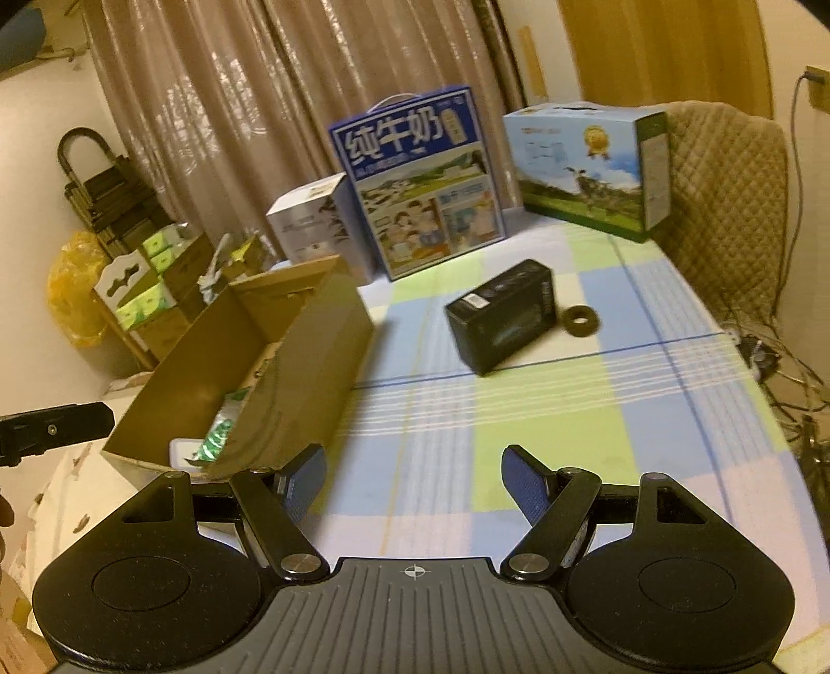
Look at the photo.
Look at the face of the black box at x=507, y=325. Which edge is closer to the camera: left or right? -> the left edge
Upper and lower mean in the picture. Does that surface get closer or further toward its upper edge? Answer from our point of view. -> closer
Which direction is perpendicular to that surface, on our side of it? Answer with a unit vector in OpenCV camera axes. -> [0.46, 0.39, -0.80]
